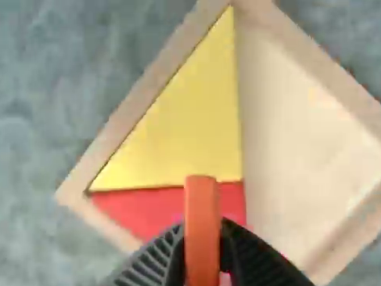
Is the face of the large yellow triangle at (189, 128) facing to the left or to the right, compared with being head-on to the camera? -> Left.
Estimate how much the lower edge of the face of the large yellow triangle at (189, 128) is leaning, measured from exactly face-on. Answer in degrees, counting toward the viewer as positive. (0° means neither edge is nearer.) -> -4
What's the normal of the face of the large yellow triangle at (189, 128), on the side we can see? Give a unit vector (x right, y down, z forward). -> [-0.19, 0.10, -0.98]
